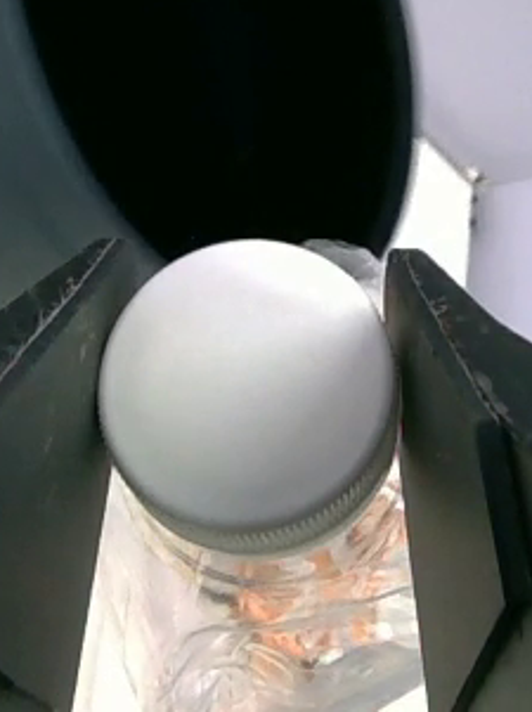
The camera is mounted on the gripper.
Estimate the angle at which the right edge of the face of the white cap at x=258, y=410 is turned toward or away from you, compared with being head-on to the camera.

Toward by 3°

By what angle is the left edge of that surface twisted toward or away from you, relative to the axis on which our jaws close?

0°

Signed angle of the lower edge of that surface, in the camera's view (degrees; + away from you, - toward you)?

-14

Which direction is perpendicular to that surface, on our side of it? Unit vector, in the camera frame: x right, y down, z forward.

x=-0.04, y=-0.30, z=-0.95

